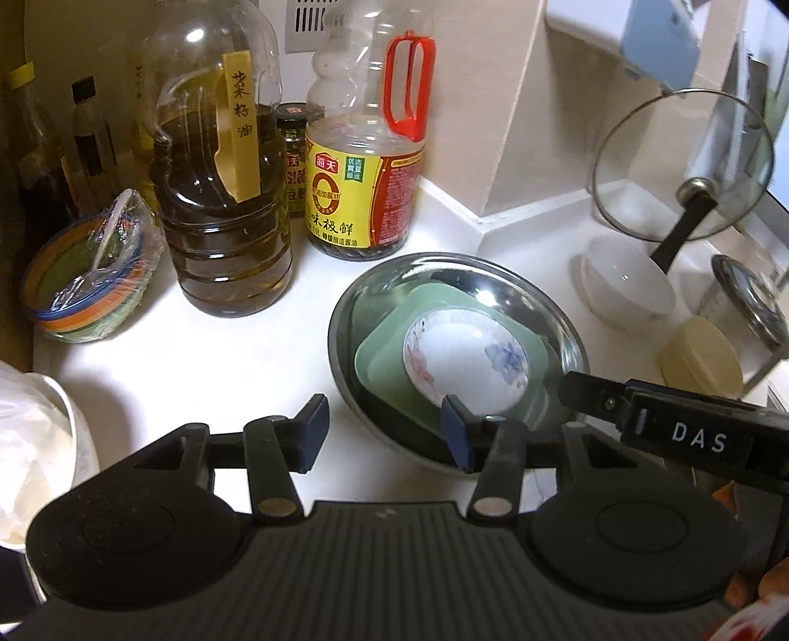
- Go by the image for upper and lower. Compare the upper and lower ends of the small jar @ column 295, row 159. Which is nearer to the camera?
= upper
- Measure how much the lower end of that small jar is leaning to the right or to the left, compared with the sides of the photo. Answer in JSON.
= {"direction": "right", "degrees": 3}
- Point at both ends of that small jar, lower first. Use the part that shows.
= column 299, row 217 and column 292, row 102
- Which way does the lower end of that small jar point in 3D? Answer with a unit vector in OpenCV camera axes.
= x=-0.08, y=0.70, z=0.71
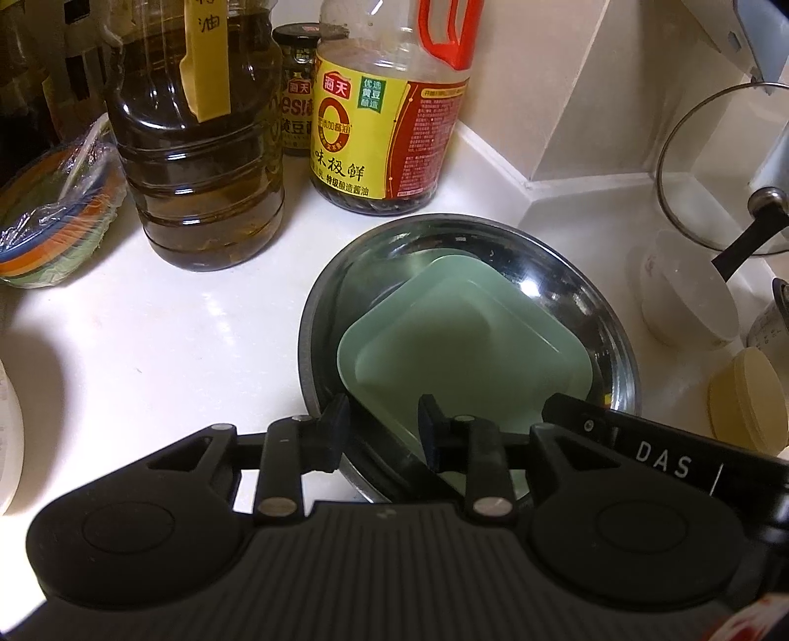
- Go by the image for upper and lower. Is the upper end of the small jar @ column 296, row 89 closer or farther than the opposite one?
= closer
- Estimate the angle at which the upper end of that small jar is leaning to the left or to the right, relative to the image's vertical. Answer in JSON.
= {"direction": "right", "degrees": 2}
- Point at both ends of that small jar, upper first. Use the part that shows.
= column 299, row 23 and column 296, row 156
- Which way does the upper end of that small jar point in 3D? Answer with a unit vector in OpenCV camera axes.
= x=0.15, y=-0.60, z=-0.79
